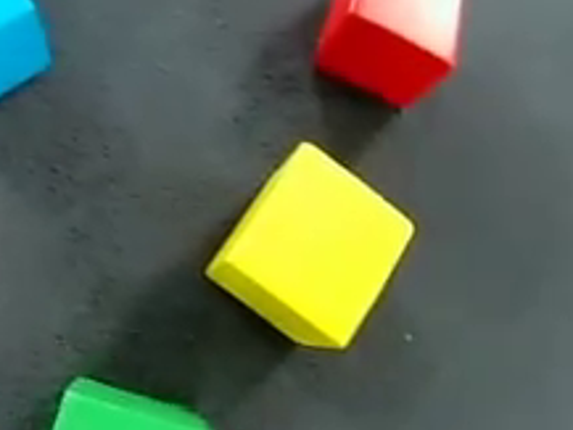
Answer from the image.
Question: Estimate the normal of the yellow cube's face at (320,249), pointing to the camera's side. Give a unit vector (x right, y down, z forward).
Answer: [0.27, -0.21, -0.94]

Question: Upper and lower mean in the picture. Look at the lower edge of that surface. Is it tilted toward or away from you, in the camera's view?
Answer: Toward me

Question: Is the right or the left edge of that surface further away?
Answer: The right edge

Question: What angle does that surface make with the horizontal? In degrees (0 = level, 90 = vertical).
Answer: 0°

